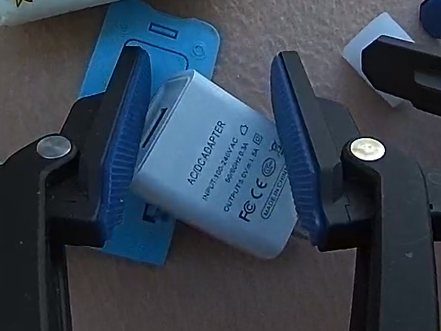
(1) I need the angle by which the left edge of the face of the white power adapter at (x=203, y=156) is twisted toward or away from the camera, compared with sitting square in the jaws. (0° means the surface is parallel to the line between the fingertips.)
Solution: 24 deg toward the camera
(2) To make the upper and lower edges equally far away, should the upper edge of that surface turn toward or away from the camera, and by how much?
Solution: turn it 6 deg away from the camera
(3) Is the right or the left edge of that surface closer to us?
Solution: the left edge
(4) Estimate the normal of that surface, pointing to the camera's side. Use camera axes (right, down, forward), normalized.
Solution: (0.44, 0.12, -0.89)
